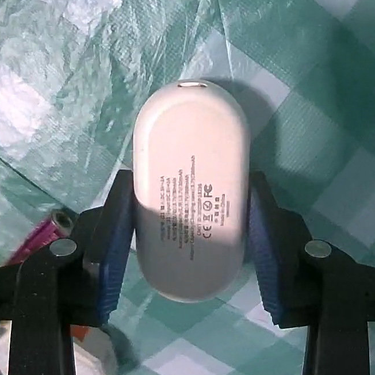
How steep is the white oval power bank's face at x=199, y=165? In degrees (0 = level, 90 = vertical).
10 deg
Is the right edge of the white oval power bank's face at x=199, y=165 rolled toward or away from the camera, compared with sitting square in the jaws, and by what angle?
away from the camera by 1 deg
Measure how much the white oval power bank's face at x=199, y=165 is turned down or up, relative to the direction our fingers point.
up by 18 deg
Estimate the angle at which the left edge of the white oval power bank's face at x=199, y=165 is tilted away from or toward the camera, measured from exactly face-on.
toward the camera by 3 deg
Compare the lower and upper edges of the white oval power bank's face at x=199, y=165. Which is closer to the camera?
the upper edge
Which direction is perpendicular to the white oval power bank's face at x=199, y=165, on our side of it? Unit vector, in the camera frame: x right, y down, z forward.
[0.02, 0.21, -0.98]
